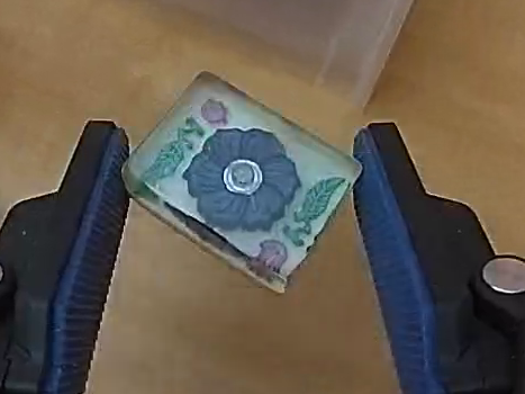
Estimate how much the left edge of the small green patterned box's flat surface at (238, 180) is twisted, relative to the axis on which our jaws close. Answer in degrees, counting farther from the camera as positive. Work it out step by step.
Normal (right, down, forward): [0.03, -0.26, -0.97]
Line between the fingertips: [1.00, 0.00, 0.04]
Result: 1
